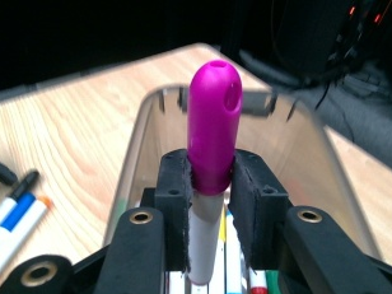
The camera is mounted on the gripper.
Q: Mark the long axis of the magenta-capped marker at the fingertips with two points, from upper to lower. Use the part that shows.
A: (219, 60) and (208, 194)
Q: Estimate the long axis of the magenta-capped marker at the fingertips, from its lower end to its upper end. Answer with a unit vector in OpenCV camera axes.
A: (0.04, -0.84, -0.54)
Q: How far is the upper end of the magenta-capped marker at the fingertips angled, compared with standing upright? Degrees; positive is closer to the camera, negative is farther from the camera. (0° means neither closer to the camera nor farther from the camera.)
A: -14
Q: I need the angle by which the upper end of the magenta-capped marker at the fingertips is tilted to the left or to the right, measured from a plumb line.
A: left by 3 deg
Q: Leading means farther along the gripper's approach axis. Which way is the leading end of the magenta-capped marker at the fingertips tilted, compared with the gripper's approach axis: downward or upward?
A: down
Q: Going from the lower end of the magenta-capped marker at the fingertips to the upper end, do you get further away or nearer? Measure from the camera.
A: nearer
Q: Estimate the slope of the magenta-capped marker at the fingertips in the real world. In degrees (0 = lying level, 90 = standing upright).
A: 76 deg
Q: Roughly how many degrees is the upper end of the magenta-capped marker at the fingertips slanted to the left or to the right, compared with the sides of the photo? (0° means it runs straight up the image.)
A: right by 5 deg
